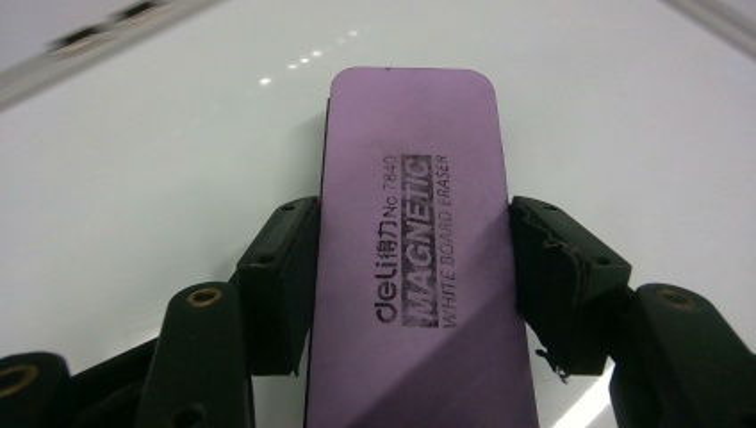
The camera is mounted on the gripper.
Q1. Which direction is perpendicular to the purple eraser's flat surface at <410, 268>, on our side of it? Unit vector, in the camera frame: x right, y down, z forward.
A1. (0.02, -0.40, -0.92)

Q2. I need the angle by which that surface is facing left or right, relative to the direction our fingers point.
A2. 1° right

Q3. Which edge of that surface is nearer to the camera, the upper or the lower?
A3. The lower edge

